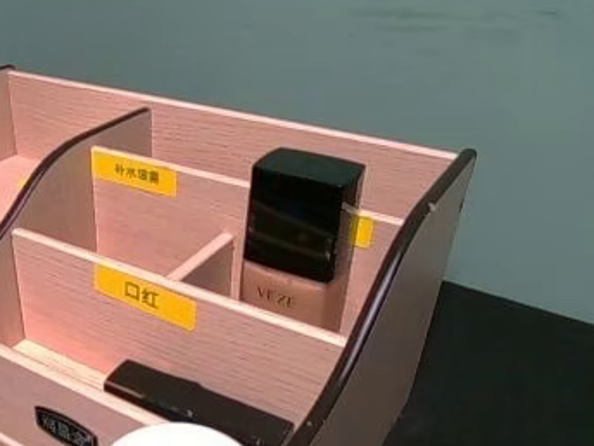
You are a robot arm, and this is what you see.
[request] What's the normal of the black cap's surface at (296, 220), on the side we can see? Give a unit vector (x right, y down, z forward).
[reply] [-0.34, 0.36, -0.87]
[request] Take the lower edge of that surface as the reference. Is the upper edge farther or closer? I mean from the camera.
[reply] closer
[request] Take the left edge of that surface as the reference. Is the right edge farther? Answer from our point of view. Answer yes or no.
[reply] no
